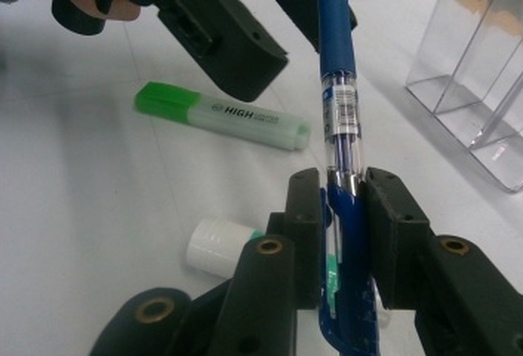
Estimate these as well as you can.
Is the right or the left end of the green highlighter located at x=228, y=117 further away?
Left.
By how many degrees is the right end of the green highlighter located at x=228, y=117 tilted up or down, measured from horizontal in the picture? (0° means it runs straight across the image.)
Down by 14 degrees.
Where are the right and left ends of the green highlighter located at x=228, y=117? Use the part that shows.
x=309, y=136 and x=136, y=94
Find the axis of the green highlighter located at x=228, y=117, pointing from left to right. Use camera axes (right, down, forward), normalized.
x=0.94, y=0.25, z=-0.22
